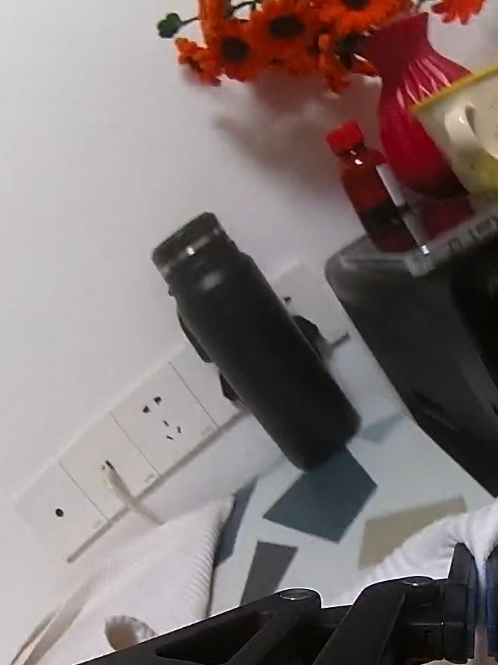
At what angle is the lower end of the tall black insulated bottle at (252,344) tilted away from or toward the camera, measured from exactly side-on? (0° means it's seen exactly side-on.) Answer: away by 9 degrees
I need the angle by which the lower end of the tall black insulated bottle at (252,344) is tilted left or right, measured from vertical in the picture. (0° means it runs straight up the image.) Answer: right by 36 degrees
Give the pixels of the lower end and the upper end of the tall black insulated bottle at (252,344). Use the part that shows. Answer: (335,453) and (175,232)
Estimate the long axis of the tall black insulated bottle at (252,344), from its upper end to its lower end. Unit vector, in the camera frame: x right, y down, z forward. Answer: [0.59, 0.80, 0.12]
